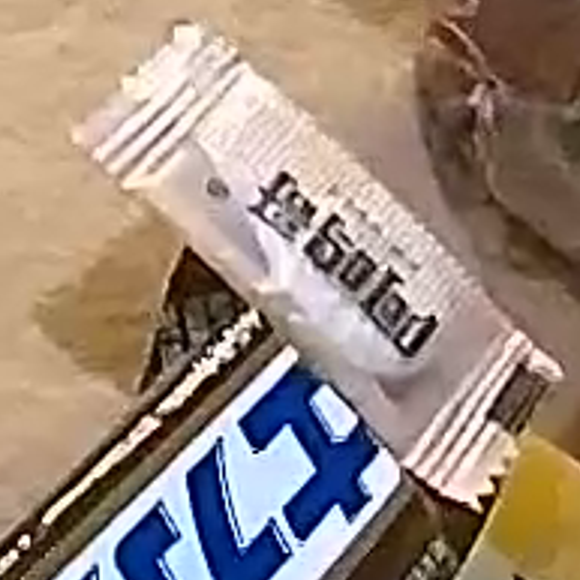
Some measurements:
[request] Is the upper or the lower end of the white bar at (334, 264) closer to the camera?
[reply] the lower end
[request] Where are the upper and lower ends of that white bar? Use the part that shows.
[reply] (141, 65) and (522, 467)
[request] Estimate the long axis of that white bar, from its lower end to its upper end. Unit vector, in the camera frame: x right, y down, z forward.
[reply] x=-0.68, y=-0.71, z=0.18
